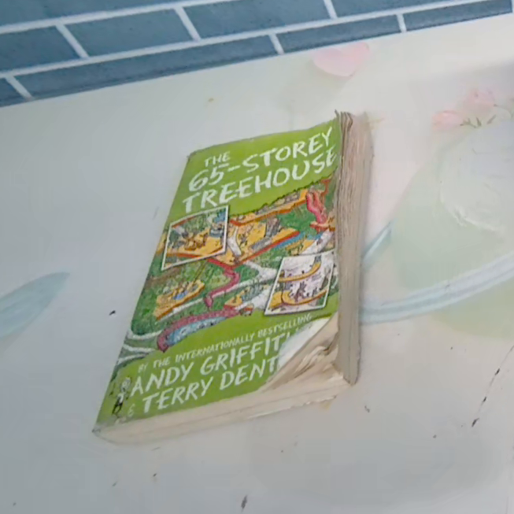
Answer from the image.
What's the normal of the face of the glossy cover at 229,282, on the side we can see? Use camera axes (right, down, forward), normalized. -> [-0.46, -0.53, -0.71]
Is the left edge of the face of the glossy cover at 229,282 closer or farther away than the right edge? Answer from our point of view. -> Farther away.
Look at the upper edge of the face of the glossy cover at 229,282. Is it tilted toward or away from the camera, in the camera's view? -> Away from the camera.
